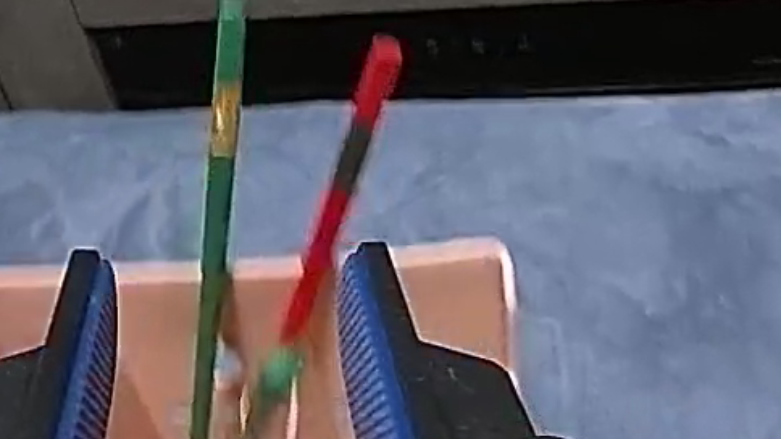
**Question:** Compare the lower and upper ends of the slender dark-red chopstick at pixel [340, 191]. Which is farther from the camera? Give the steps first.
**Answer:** Ends: upper [390, 37]; lower [286, 344]
Axis, lower to upper (right, down, forward): (0.31, -0.84, -0.44)
Result: The lower end.

